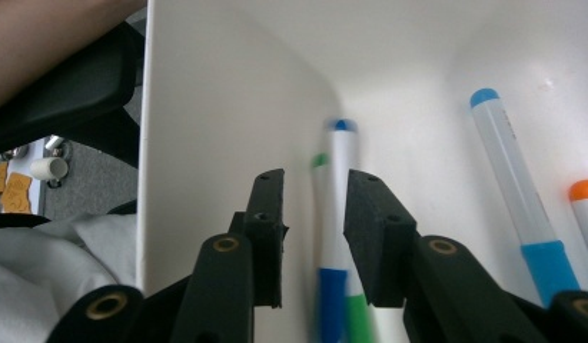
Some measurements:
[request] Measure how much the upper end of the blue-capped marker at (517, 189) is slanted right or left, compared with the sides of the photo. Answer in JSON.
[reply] {"direction": "left", "degrees": 21}
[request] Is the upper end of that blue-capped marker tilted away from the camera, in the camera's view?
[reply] Yes.
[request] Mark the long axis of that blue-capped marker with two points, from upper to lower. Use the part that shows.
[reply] (480, 90) and (563, 304)
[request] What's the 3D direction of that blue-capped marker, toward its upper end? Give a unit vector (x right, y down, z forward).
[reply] [-0.13, -0.94, 0.32]
